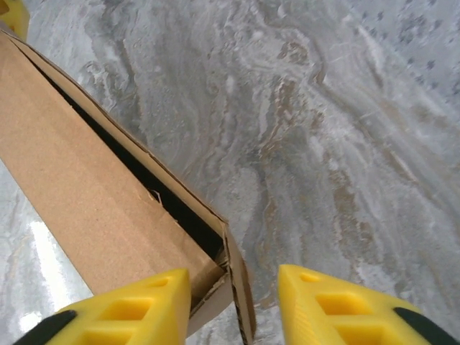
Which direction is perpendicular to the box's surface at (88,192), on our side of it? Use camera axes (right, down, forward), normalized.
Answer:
[-0.16, -0.31, -0.94]
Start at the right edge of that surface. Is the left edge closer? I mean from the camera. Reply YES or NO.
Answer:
NO
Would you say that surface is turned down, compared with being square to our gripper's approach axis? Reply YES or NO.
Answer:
NO
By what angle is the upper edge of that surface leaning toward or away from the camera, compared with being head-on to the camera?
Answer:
away from the camera by 18°
